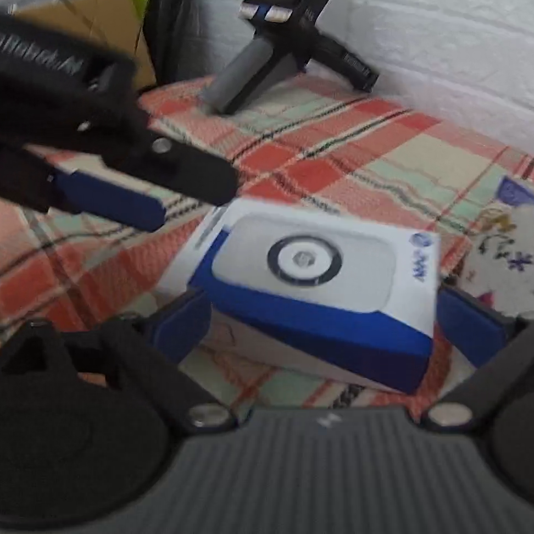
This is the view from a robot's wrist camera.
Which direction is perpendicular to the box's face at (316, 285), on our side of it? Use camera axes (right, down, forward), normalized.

(-0.04, -0.67, -0.74)

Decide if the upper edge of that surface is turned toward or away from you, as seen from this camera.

Away

